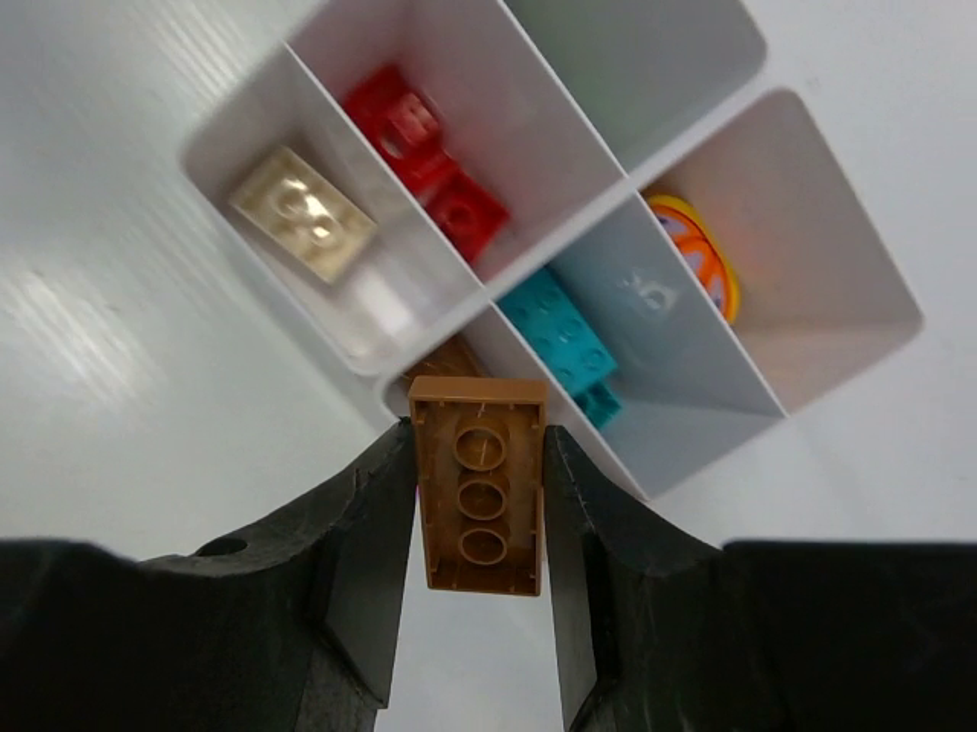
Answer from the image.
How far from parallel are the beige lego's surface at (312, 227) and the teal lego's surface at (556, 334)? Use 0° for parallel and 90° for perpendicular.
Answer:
28 degrees.
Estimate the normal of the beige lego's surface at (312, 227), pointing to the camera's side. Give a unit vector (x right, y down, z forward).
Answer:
x=0.31, y=0.21, z=-0.93
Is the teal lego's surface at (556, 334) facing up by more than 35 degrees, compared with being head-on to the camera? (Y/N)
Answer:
N
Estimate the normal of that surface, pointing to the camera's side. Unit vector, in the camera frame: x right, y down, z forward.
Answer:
x=0.04, y=-0.18, z=-0.98
